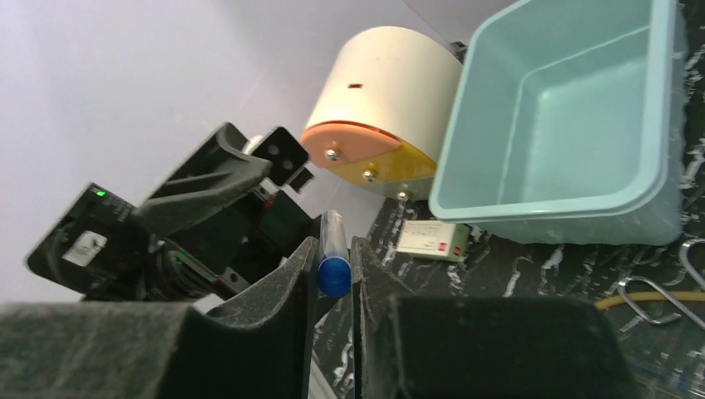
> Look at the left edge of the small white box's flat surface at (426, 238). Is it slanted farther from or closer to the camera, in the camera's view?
farther
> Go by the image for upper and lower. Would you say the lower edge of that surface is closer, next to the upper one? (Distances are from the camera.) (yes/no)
yes
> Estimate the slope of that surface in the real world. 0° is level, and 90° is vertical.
2°
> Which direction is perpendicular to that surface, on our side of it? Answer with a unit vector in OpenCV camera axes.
(-0.77, -0.42, -0.48)
